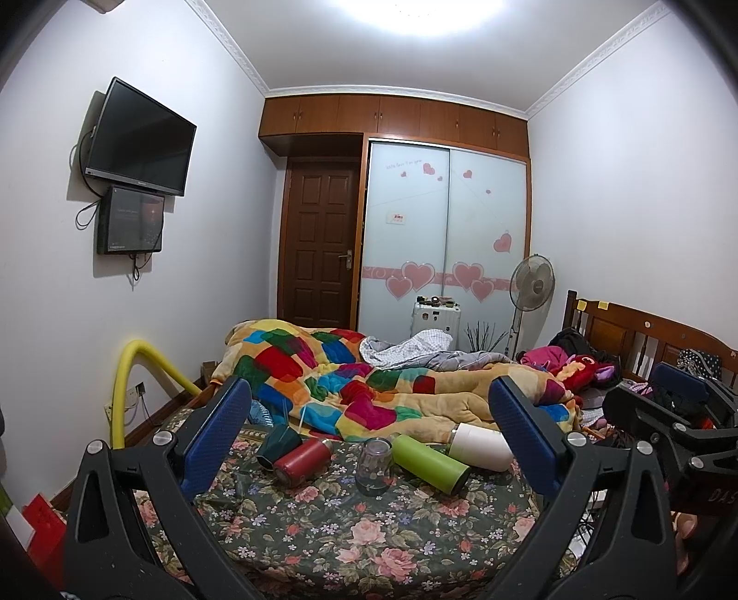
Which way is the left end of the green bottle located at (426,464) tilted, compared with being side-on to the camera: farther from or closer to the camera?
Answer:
farther from the camera
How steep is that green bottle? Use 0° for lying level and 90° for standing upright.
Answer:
0 degrees
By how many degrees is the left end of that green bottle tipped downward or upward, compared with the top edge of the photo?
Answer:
31 degrees upward
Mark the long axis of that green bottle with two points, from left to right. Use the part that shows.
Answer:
(391,442) and (463,484)
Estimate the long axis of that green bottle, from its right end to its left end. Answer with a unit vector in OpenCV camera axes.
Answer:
x=-0.67, y=-0.19, z=0.72
